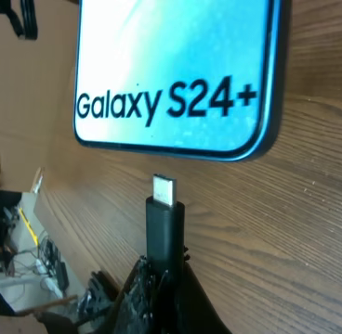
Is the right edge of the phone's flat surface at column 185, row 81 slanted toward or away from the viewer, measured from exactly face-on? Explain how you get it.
Normal (right, down, forward): x=-0.65, y=-0.02, z=-0.76
Result: toward the viewer
